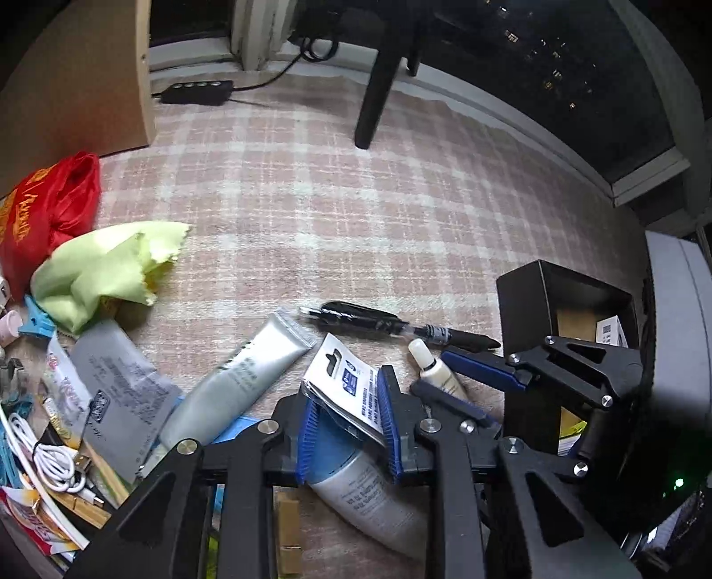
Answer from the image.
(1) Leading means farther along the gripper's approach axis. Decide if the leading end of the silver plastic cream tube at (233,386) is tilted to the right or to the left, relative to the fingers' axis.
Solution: to the right
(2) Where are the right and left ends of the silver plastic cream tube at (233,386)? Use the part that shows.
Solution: (303,323) and (167,448)
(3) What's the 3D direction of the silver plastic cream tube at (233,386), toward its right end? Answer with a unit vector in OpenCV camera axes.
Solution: x=0.61, y=-0.56, z=0.57
